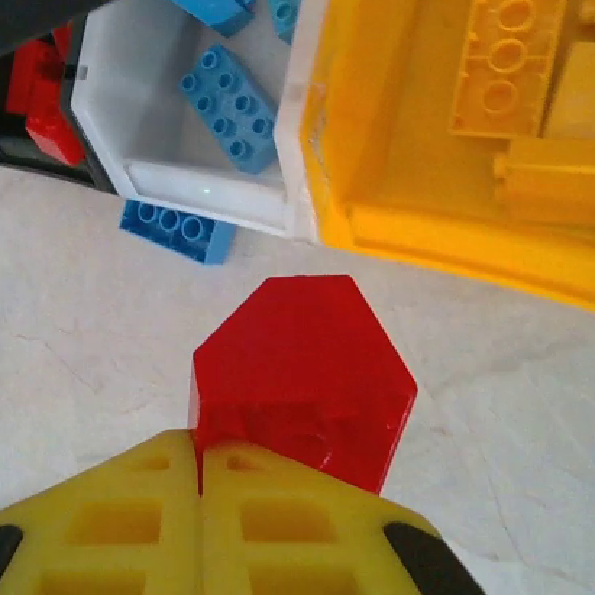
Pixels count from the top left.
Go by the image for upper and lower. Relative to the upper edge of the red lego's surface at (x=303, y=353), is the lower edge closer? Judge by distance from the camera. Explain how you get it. Normal (right, down, forward): (0.15, -0.82, -0.55)
Result: yes
